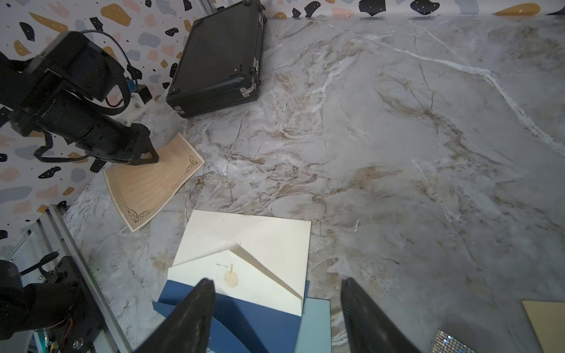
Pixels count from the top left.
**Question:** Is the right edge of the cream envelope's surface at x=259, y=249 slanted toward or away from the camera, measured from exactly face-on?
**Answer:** toward the camera

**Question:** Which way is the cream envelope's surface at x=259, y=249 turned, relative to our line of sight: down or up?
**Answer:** up

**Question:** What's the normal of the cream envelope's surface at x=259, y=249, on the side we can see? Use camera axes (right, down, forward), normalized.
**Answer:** x=-0.30, y=-0.44, z=-0.84

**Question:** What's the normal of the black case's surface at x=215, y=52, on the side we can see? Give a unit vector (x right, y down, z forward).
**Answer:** x=-0.30, y=-0.43, z=-0.85

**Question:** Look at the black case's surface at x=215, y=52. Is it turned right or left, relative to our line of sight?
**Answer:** left

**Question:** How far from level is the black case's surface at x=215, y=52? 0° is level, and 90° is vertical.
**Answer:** 0°

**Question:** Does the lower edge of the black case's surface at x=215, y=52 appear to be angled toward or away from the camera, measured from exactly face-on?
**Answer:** toward the camera

